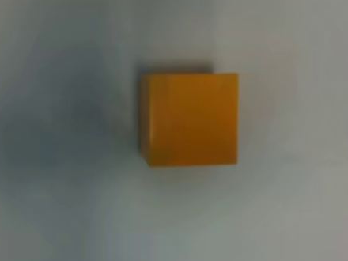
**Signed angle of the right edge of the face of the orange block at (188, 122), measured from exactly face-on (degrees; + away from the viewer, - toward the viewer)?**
12

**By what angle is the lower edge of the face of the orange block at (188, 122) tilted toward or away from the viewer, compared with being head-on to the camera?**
Away by 3°

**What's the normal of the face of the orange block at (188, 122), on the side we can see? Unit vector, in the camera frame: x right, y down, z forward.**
x=0.18, y=0.07, z=-0.98

